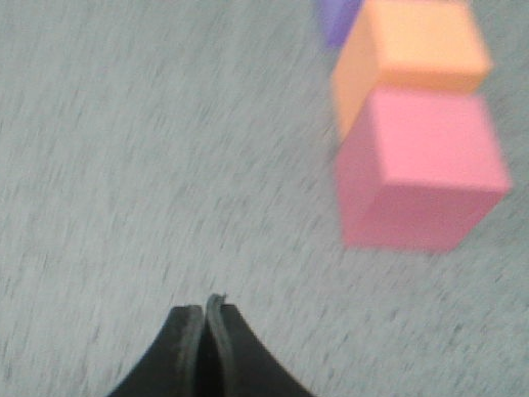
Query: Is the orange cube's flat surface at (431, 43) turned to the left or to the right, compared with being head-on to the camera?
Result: Right
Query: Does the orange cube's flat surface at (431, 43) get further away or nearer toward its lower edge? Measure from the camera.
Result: Nearer
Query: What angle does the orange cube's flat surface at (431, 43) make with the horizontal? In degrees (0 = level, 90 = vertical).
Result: 2°
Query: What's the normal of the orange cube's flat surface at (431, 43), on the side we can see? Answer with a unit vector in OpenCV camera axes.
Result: [0.19, -0.55, -0.81]
